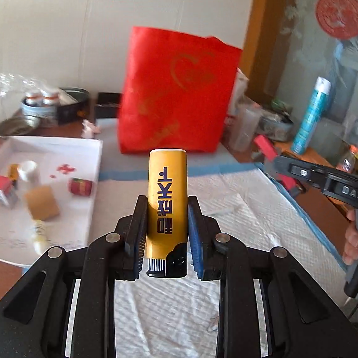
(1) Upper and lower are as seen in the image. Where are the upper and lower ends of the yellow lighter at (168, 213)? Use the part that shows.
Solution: (168, 148) and (167, 277)
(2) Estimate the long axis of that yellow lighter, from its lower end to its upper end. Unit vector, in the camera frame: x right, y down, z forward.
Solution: [-0.01, -0.99, 0.16]
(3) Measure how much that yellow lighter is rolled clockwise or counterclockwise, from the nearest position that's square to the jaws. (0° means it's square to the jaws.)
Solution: 0 degrees
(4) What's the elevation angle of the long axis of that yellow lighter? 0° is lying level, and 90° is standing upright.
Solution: 41 degrees
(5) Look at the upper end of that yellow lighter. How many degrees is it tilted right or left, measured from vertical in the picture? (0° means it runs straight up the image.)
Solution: 0 degrees
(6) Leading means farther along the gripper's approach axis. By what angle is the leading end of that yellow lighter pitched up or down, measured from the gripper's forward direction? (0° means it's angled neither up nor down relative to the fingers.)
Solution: 59 degrees up
